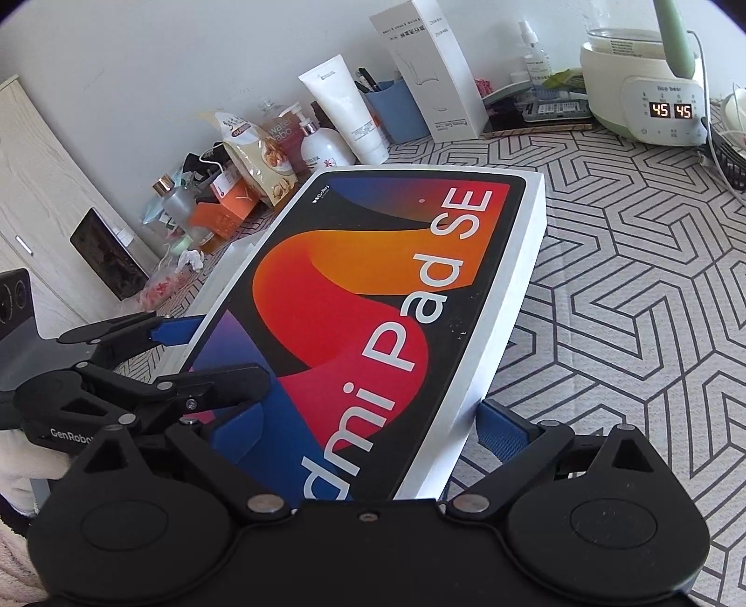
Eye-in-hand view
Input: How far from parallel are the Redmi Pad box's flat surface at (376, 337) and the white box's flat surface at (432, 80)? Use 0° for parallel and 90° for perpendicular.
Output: 87 degrees.
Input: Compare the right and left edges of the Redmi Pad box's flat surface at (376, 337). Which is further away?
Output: The left edge.
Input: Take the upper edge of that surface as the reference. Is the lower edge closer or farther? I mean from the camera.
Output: Closer.
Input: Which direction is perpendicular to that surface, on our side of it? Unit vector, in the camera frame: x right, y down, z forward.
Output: [-0.38, -0.57, -0.73]
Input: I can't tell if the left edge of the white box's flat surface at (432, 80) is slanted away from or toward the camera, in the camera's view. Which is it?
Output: Away from the camera.
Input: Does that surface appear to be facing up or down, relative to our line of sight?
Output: Down.
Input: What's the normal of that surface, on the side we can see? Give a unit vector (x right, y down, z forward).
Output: [-0.51, 0.76, -0.40]
